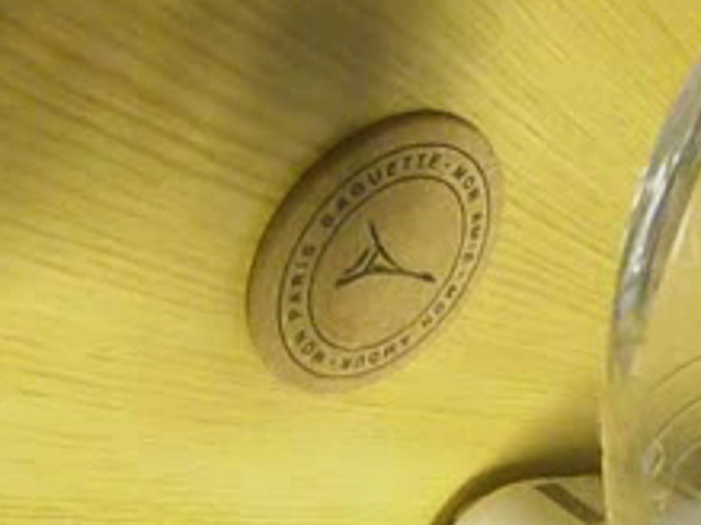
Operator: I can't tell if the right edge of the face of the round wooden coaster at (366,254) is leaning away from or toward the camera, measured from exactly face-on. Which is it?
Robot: Away.
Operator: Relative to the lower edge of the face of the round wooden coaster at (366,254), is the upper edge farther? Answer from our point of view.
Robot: Nope.
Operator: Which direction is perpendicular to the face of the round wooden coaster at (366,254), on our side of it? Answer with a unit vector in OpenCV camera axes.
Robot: [0.65, 0.38, -0.66]
